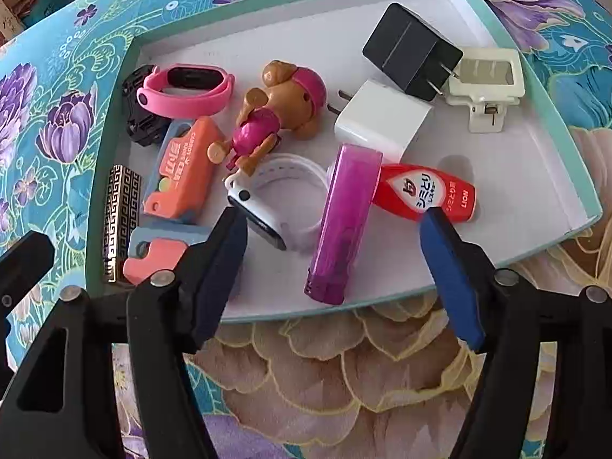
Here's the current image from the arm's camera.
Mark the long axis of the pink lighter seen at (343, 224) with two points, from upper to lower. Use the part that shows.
(363, 146) and (321, 302)
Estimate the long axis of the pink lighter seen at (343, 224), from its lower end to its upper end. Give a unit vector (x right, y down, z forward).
[0.21, -0.90, -0.38]
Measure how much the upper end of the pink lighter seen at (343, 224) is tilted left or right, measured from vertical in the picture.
15 degrees right
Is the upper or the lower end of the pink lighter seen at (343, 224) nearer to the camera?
upper
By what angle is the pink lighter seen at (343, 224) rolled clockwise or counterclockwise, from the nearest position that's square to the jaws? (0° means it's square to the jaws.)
13 degrees clockwise
